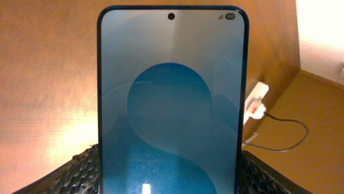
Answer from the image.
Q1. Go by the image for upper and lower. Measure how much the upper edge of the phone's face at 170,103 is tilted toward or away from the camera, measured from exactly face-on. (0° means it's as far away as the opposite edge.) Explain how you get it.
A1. Normal (right, down, forward): x=-0.05, y=0.11, z=-0.99
Result: toward the camera by 9 deg

